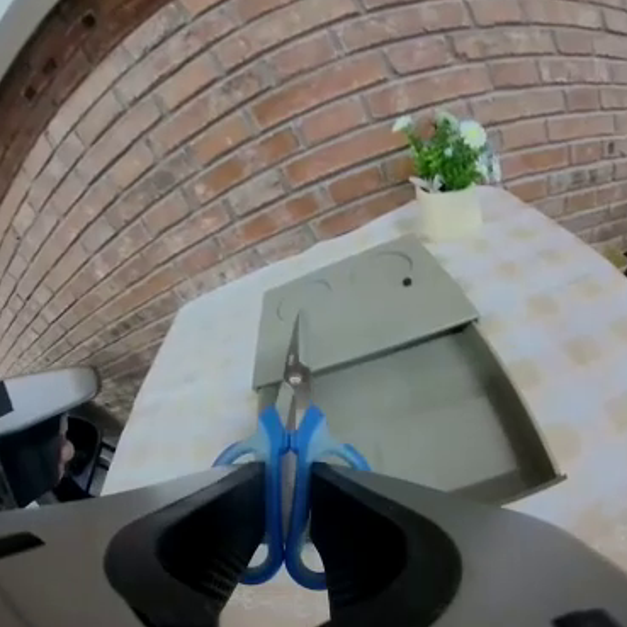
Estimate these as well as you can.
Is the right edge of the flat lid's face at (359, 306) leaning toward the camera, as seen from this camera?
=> Yes
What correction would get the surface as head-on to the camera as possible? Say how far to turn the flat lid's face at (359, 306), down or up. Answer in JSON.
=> {"turn": "down", "degrees": 48}
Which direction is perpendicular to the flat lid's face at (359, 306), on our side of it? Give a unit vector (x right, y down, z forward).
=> x=-0.39, y=-0.69, z=-0.61
